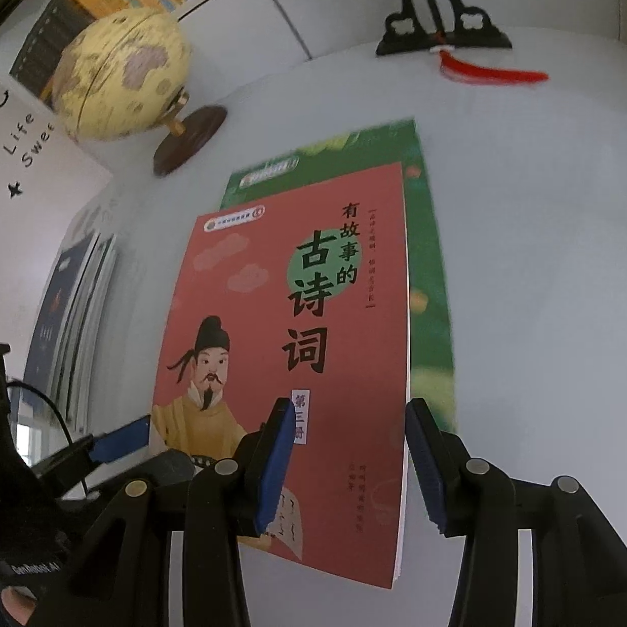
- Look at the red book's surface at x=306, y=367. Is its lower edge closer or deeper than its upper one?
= Closer.
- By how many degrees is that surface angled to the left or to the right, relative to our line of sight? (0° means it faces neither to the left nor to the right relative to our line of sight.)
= 26° to the left.
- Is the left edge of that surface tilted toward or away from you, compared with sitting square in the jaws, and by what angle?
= 18° away from me.
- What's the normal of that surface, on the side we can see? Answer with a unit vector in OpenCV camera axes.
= (-0.40, -0.40, -0.83)
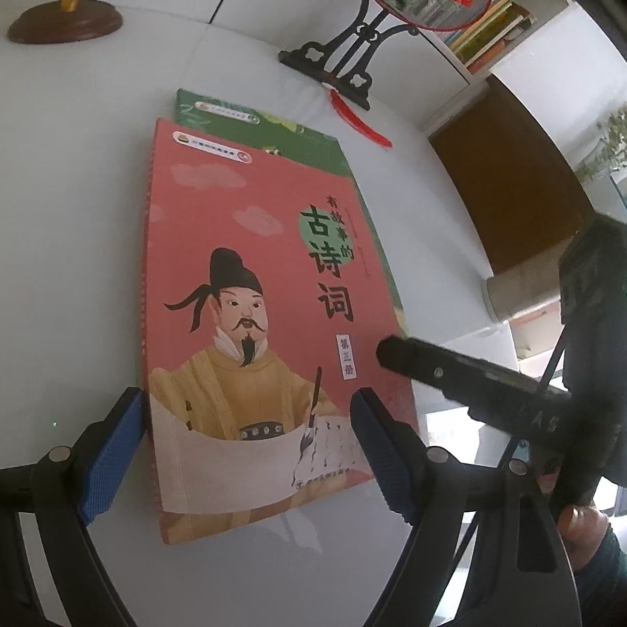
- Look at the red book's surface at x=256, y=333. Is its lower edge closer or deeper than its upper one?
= Closer.
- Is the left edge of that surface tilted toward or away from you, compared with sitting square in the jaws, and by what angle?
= 27° toward me.
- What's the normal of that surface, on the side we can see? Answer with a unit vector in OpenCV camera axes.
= (0.62, -0.33, -0.71)
